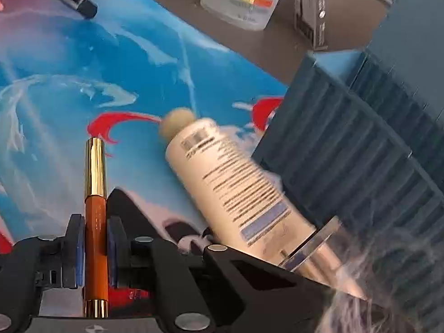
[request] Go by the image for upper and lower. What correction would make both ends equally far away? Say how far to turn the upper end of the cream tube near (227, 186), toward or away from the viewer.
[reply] turn it toward the viewer by 6 deg
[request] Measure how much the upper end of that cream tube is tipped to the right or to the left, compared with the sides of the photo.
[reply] left by 40 deg
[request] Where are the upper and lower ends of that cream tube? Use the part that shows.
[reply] (166, 115) and (285, 259)
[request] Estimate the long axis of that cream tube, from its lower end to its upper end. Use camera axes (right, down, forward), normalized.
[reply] [-0.65, -0.74, 0.15]
